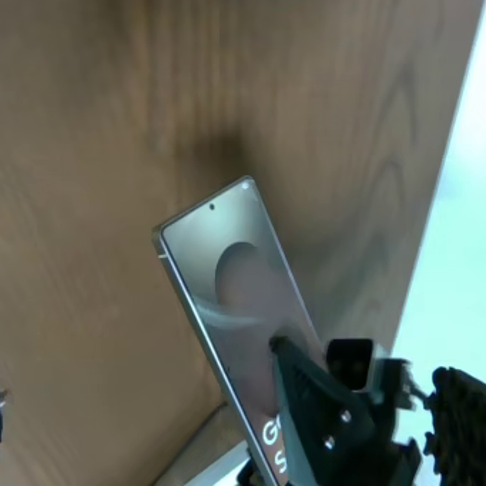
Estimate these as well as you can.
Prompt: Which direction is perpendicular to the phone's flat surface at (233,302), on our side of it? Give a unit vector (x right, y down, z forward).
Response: (0.71, -0.10, -0.70)

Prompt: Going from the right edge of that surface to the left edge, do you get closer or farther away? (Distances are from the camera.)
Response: Closer.

